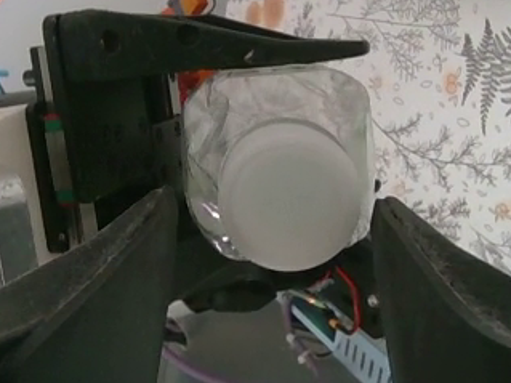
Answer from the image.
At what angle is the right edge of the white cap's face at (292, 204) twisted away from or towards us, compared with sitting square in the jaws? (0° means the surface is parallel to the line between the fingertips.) 5 deg towards us
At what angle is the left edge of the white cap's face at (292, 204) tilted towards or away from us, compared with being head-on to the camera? 4 deg away from us
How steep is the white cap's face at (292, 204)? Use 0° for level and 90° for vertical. 53 deg
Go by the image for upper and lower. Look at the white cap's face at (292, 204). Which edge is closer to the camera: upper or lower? The upper edge
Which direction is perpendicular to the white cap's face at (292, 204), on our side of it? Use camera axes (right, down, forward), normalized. (-0.13, 0.28, -0.95)
